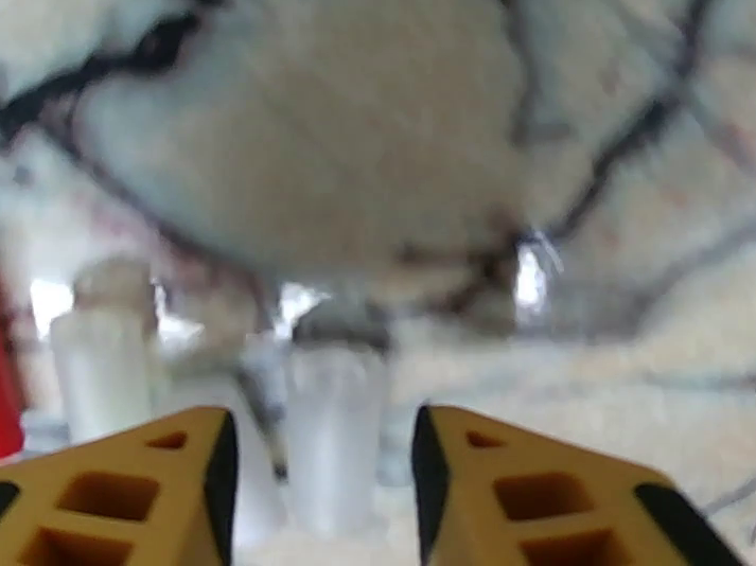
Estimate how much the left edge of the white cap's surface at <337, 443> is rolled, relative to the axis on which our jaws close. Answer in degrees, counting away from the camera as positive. 2
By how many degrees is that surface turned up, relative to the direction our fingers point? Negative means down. 15
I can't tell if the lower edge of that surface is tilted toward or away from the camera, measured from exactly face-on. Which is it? away
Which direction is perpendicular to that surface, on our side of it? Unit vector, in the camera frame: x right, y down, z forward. x=0.02, y=0.54, z=-0.84
